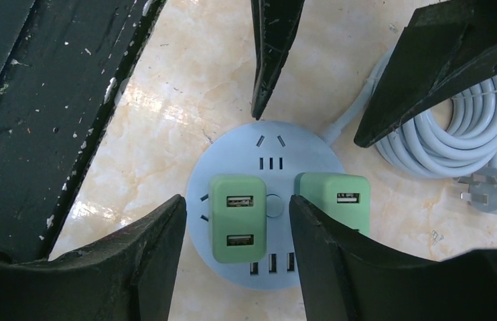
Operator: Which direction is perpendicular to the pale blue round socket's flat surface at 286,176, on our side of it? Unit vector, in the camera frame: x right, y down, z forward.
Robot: x=0.16, y=-0.01, z=-0.99
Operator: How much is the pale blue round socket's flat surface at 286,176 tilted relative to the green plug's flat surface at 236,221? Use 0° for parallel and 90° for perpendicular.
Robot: 0 degrees
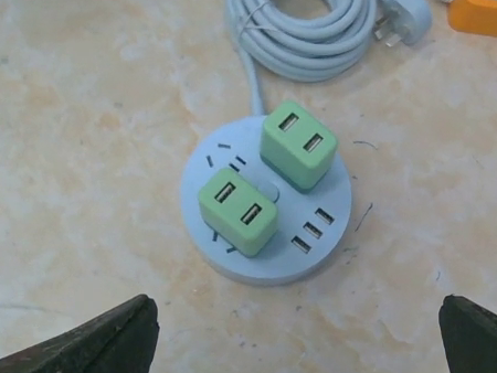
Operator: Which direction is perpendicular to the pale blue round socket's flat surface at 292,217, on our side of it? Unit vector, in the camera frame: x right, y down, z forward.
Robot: x=0.00, y=-0.35, z=-0.94
